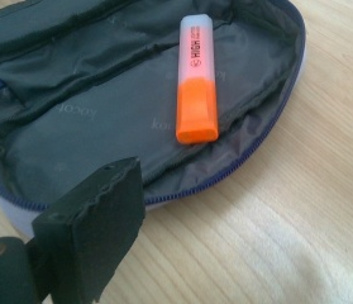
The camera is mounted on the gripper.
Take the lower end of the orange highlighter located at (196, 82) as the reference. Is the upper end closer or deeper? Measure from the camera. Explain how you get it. Ends: upper (196, 14); lower (197, 143)
Axis, lower to upper (right, down, forward): [0.04, -0.82, 0.56]
Result: deeper
